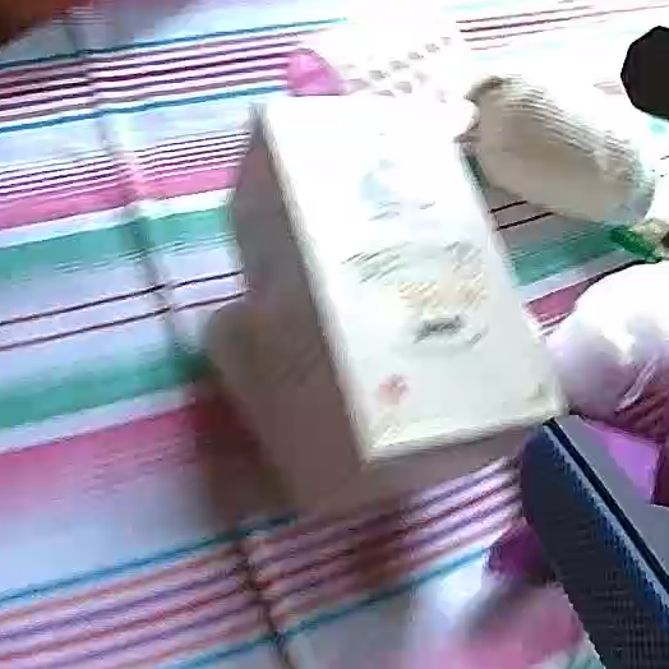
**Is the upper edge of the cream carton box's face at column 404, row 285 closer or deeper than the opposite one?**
Deeper.

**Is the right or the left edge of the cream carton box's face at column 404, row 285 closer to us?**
Left.

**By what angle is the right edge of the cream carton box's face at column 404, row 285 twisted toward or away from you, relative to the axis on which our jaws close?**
8 deg away.

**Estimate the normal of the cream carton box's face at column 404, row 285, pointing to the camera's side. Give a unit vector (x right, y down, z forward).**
x=0.29, y=-0.42, z=-0.86

